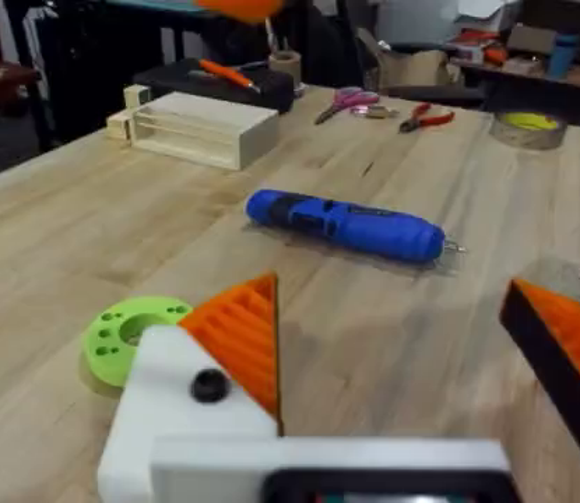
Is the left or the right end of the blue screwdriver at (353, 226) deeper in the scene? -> The left end.
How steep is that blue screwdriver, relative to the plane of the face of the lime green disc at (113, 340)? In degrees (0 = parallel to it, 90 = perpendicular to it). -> 1°.
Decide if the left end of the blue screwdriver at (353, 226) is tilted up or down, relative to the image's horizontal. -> Up.
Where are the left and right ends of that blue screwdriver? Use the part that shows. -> (247, 200) and (465, 254)
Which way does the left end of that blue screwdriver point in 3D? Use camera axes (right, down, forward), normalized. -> x=-0.89, y=-0.25, z=0.37
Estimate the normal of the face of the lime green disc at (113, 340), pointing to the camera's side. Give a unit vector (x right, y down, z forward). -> x=0.03, y=-0.84, z=-0.54
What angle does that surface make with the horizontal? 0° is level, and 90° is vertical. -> 0°.
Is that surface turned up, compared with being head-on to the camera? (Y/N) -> Y
